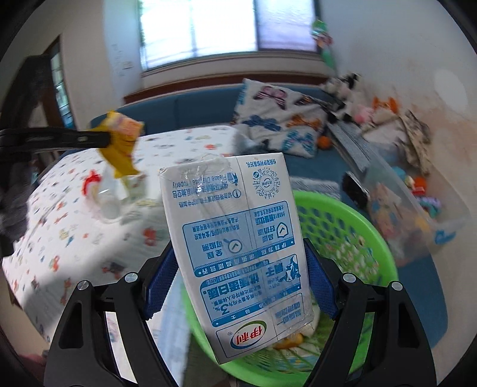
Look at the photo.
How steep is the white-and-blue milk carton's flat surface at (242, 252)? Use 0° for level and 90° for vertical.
46 degrees

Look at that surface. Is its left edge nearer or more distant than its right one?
nearer

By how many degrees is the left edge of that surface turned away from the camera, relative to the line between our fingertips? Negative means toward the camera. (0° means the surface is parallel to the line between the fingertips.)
-21

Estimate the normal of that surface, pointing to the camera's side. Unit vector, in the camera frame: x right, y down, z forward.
[0.35, -0.17, -0.92]

